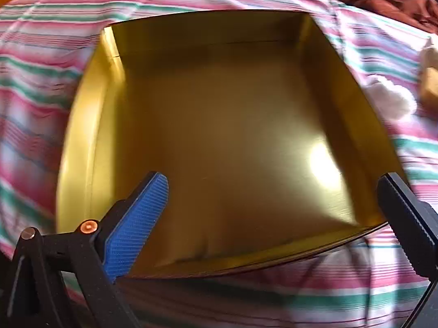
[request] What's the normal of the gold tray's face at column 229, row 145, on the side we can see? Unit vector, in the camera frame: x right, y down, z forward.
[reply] x=-0.02, y=-0.42, z=-0.91
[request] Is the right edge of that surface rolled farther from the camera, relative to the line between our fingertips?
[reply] yes
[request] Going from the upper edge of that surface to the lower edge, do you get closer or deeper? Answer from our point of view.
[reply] closer
